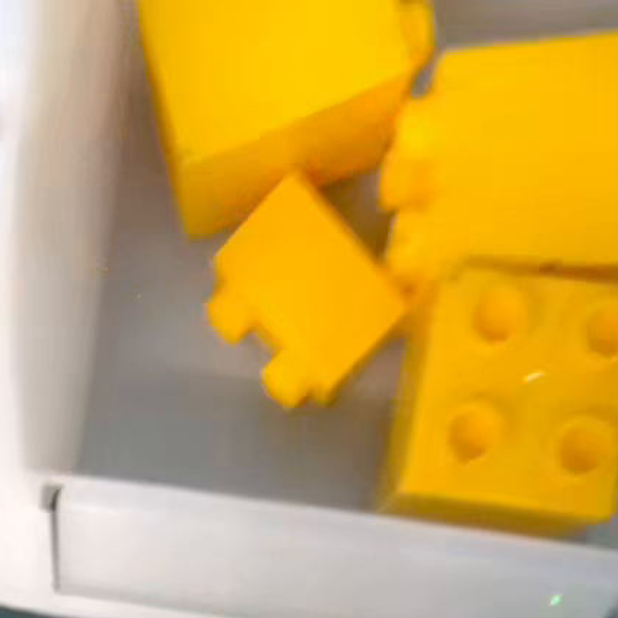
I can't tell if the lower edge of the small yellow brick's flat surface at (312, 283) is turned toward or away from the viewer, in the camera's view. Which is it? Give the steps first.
Normal (right, down, forward): (-0.02, -0.18, -0.98)
Result: Toward the viewer.

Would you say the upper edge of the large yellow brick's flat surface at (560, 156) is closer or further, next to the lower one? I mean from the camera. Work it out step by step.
Normal (right, down, forward): (0.07, -0.34, -0.94)
Result: Further.

